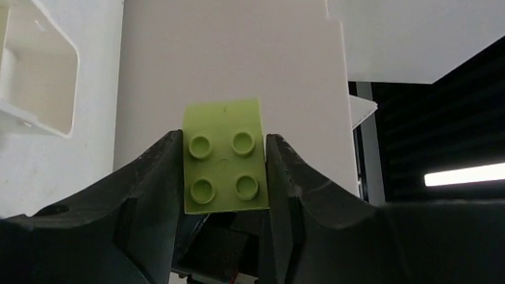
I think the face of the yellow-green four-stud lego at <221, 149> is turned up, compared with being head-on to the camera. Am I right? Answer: yes
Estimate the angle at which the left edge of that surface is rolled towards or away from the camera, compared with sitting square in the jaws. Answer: 3 degrees away
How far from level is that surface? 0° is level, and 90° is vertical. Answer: 82 degrees
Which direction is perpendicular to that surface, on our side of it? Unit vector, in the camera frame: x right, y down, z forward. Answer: [-0.04, -0.23, -0.97]
